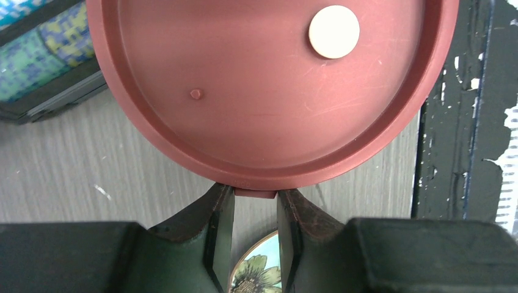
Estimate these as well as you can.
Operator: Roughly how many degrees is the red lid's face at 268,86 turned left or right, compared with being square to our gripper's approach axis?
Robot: 0 deg
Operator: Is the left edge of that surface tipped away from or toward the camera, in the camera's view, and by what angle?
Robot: 2 deg toward
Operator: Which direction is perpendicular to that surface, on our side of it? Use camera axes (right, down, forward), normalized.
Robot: x=0.00, y=0.21, z=-0.98
